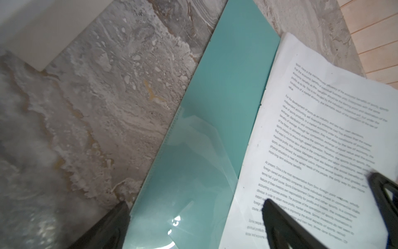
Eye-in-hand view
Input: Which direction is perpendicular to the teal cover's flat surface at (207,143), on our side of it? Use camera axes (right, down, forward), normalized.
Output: (0.49, -0.03, -0.87)
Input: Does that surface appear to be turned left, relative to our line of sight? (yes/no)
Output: no
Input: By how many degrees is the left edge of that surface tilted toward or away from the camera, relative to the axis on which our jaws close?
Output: toward by 27°
